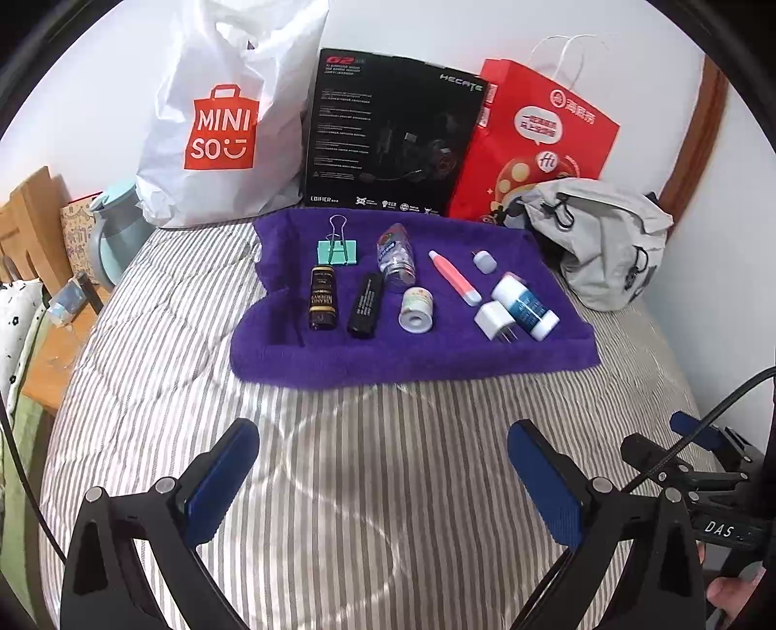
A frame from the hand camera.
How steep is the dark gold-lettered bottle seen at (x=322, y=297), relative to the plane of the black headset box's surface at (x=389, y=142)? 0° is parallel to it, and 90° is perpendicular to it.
86°
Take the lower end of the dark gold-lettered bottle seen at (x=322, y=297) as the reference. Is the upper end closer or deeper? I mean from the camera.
Deeper
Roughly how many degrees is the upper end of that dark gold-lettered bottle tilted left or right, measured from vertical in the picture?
Right by 2°
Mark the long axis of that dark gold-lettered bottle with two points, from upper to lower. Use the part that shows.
(x=323, y=264) and (x=322, y=330)
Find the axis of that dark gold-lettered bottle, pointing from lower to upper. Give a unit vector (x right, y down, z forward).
[-0.12, -0.76, 0.64]
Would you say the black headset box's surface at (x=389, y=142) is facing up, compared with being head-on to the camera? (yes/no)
No
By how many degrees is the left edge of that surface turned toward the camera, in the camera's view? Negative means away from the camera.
4
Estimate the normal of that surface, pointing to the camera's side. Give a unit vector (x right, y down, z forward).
[0.06, 0.73, -0.68]
